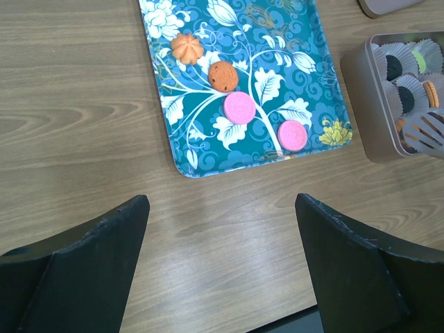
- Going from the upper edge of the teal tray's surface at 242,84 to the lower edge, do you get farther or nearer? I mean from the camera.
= Nearer
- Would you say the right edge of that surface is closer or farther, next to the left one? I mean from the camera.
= Farther
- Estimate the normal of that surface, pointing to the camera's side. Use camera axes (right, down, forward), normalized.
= (0.28, -0.16, -0.95)
